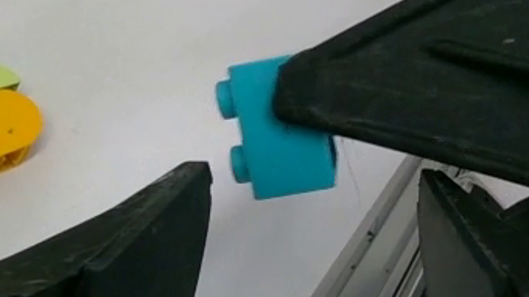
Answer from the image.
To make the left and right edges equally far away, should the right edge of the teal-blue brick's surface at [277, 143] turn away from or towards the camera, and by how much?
turn it 8° away from the camera
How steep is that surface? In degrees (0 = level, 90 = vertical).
54°
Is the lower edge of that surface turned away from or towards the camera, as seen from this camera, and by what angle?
9° away
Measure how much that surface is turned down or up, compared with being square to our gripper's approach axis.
44° up
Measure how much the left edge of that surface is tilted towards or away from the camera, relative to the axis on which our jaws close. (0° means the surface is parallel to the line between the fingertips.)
2° away
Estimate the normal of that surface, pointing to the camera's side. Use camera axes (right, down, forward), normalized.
[-0.16, 0.16, -0.97]
